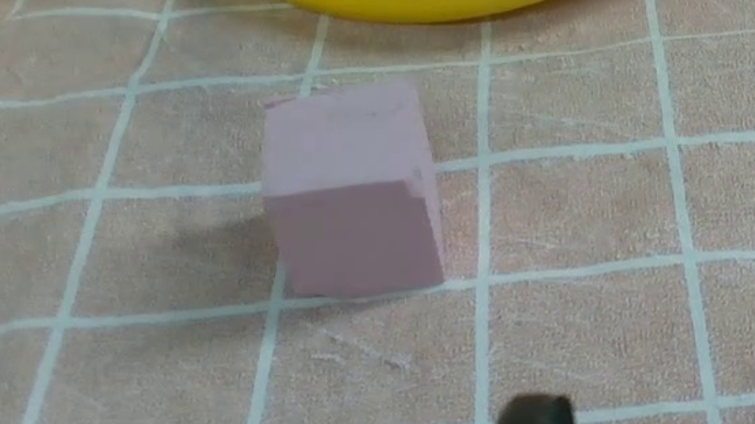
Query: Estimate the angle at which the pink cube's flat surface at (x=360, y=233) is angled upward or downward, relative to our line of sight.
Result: 44 degrees down
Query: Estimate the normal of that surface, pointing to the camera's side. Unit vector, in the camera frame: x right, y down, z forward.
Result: x=-0.03, y=0.68, z=-0.73
